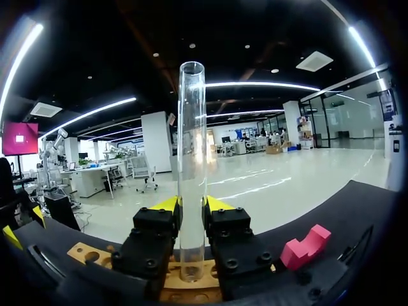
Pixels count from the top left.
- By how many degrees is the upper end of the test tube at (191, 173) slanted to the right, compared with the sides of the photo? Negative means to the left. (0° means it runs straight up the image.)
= 0
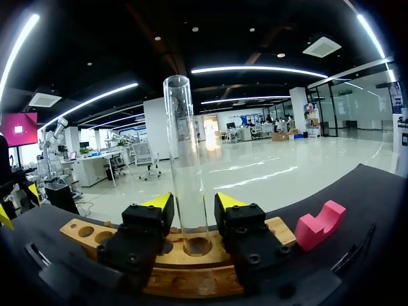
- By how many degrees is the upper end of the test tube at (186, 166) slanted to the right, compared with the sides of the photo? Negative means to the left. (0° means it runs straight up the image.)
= -7
